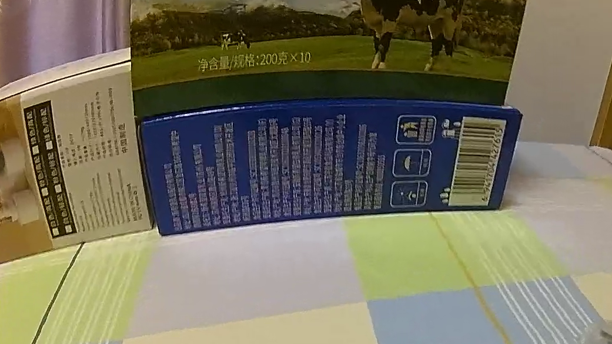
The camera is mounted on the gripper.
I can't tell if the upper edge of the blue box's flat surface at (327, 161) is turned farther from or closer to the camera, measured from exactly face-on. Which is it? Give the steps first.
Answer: Normal (right, down, forward): (0.08, 0.36, -0.93)
Result: Closer
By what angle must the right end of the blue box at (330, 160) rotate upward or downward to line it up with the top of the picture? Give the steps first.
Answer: Ends: right (520, 157); left (143, 185)
Result: Turn it down by 4°
